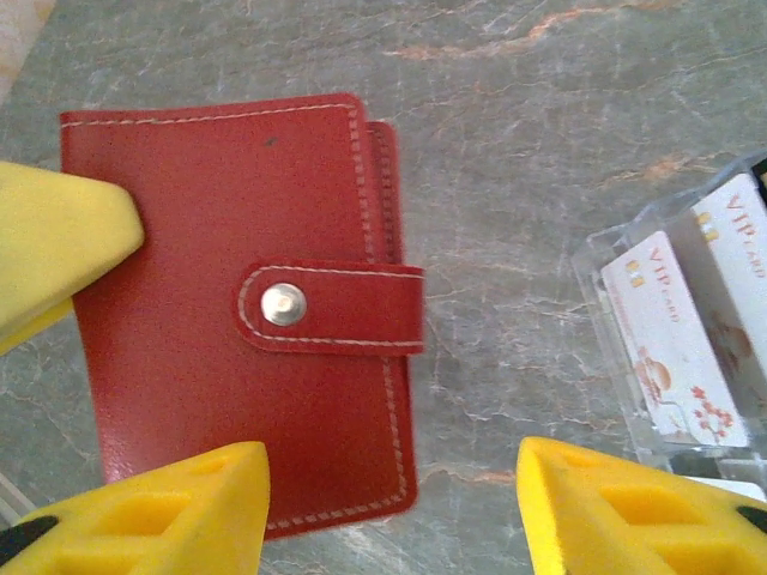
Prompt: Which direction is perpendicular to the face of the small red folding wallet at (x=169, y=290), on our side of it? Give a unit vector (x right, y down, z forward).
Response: [-0.05, -0.05, -1.00]

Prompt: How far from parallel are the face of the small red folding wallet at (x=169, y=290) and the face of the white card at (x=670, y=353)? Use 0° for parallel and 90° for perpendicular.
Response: 83°.

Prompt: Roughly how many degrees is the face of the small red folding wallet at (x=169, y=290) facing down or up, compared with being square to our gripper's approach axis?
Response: Up by 29°.

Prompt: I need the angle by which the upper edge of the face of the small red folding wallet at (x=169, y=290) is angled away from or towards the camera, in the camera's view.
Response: Away by 3°.

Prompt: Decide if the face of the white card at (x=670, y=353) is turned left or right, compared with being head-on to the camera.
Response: Left.

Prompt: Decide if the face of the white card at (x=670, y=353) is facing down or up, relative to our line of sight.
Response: Down.

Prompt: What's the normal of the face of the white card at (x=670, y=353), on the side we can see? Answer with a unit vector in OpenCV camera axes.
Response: [-0.98, 0.19, -0.08]

